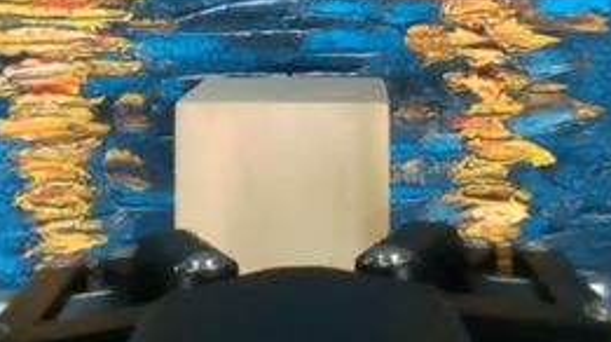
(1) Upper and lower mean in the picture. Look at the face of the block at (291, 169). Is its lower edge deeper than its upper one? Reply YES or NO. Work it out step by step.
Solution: Normal (right, down, forward): (-0.06, 0.20, -0.98)
Result: YES
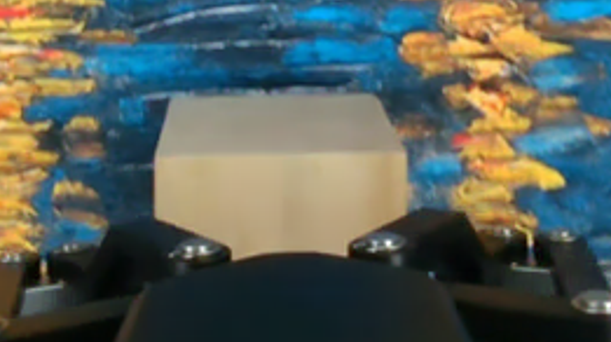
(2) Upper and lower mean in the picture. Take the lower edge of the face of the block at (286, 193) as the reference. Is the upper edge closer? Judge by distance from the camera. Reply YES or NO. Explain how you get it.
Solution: Normal (right, down, forward): (0.04, 0.26, -0.96)
Result: YES
